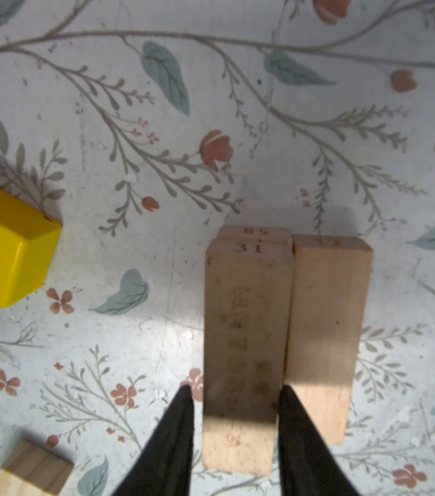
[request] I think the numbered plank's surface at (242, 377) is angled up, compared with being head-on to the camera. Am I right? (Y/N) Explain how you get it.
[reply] Normal (right, down, forward): (-0.14, 0.32, -0.94)
Result: N
